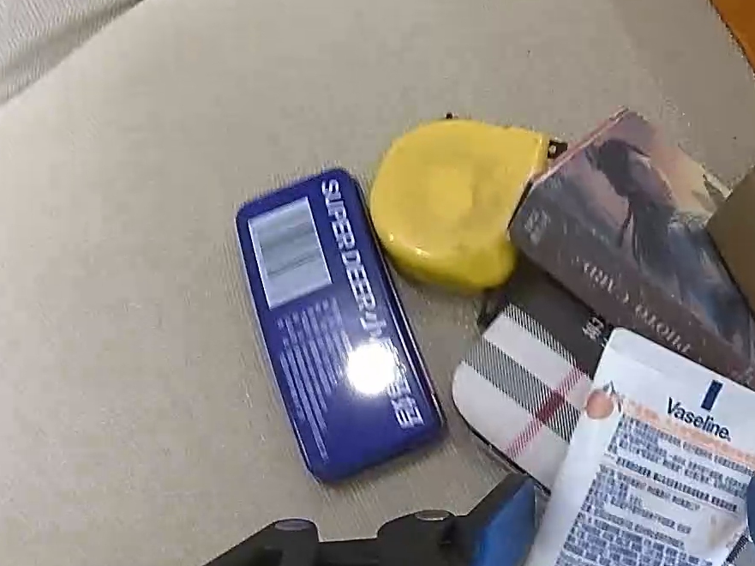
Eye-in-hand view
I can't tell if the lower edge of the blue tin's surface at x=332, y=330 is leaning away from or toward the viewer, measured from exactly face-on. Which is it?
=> toward the viewer
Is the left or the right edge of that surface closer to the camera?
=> the right edge
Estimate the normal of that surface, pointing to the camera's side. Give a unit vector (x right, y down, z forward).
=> [-0.18, -0.35, -0.92]
